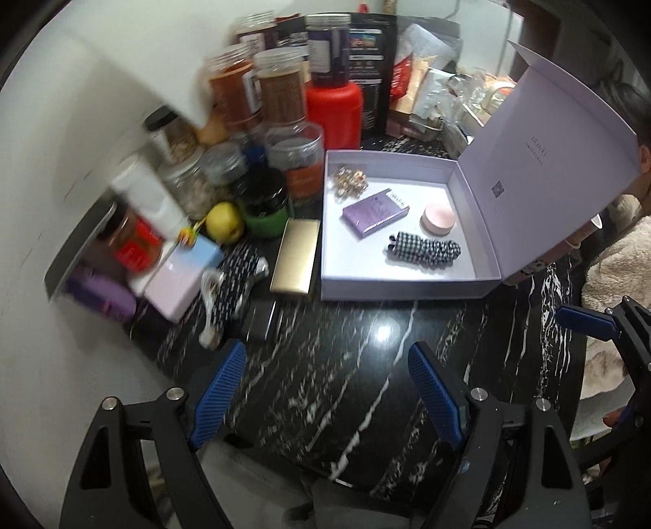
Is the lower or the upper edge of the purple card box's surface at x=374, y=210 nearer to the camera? lower
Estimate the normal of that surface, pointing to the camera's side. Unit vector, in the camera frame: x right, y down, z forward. x=-0.03, y=-0.47, z=-0.88
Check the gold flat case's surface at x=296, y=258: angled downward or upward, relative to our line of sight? up
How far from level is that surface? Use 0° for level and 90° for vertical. 2 degrees
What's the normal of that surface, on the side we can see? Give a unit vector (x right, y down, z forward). x=-0.06, y=-0.49, z=-0.87
